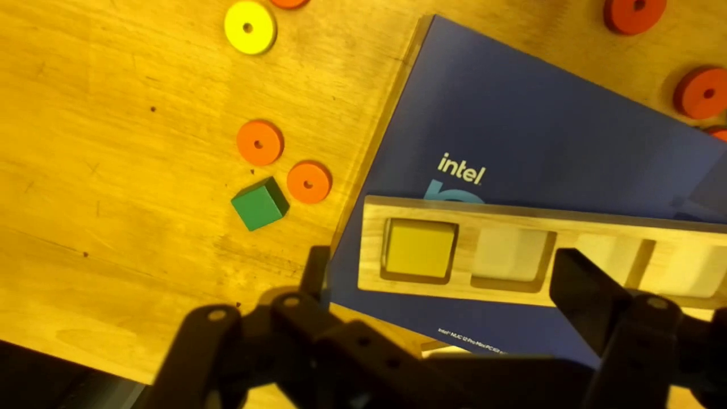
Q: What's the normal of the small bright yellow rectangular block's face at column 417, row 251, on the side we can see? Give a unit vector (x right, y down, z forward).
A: [-0.07, 0.46, -0.88]
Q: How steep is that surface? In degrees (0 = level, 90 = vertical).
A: 4 deg.
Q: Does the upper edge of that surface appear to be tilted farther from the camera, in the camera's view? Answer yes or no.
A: No.
